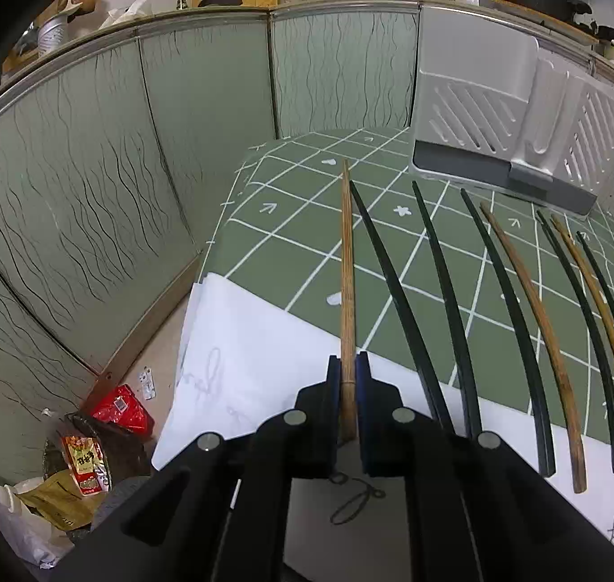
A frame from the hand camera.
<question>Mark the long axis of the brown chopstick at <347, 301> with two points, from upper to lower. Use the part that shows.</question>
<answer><345, 159> and <348, 444></answer>
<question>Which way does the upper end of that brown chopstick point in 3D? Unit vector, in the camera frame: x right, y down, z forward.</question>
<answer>(0.09, -0.75, 0.66)</answer>
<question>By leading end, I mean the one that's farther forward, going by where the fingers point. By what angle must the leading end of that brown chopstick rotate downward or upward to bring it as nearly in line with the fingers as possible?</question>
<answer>turn it 35° down</answer>
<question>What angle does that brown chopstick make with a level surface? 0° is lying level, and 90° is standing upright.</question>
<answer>3°</answer>
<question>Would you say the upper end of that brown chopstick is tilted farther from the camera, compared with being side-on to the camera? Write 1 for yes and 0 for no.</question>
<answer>1</answer>
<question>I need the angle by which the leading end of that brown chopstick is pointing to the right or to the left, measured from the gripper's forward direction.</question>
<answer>0°</answer>
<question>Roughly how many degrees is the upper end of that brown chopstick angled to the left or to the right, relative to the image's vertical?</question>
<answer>1° left</answer>
